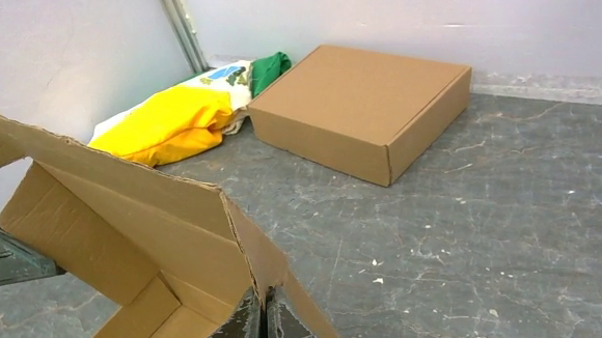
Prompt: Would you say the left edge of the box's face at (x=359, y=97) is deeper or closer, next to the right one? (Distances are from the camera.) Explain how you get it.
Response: Normal (right, down, forward): [-0.24, -0.75, -0.62]
Result: Deeper

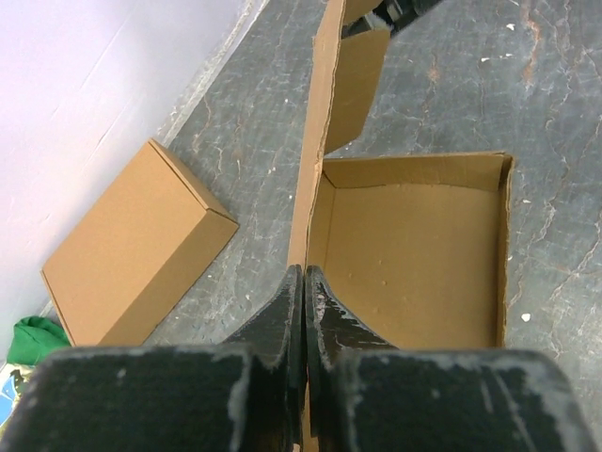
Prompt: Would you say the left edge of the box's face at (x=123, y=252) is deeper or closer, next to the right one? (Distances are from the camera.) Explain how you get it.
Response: Normal (right, down, forward): [-0.41, -0.28, -0.86]
Result: Deeper

